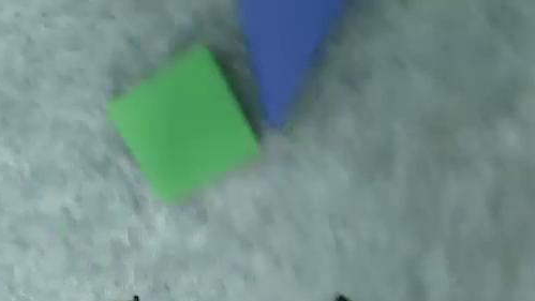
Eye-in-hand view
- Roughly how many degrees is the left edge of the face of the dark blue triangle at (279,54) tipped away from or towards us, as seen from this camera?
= 6° towards
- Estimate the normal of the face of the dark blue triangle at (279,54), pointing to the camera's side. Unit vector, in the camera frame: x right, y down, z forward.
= (0.09, 0.16, -0.98)
